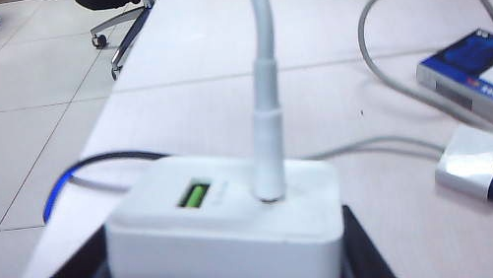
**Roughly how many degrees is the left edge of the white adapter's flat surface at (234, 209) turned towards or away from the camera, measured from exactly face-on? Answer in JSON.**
{"direction": "away", "degrees": 3}

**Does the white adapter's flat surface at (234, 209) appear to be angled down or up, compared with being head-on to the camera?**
up

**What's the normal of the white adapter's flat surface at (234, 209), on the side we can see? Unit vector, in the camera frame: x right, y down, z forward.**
[-0.02, -0.87, -0.49]

